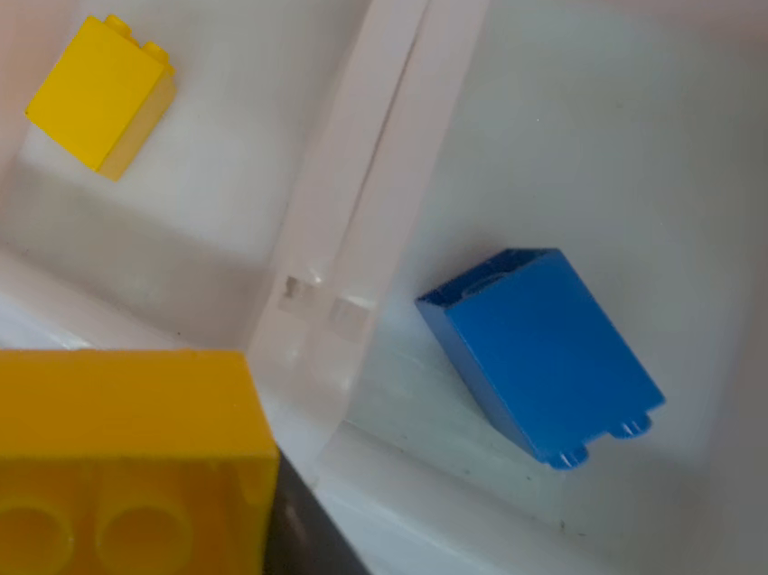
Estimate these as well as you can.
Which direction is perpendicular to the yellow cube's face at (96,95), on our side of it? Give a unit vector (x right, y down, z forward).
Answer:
(0.18, 0.03, -0.98)
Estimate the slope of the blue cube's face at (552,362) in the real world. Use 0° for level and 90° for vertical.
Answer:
1 degree
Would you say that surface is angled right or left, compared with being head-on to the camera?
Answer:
right
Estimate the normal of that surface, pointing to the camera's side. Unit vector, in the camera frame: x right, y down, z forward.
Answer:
(0.19, 0.03, -0.98)
